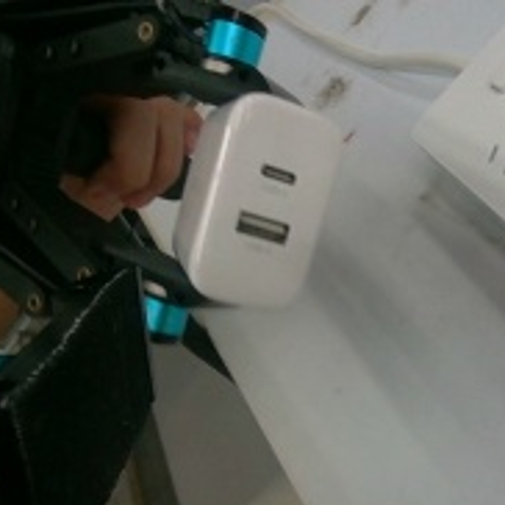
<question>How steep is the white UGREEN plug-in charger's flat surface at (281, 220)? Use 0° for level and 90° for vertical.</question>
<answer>71°.</answer>
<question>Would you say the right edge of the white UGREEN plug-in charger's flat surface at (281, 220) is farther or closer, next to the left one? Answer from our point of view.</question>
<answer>Farther.</answer>
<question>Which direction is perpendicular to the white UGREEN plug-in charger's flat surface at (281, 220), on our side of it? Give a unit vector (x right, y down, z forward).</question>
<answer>(0.17, 0.11, -0.98)</answer>
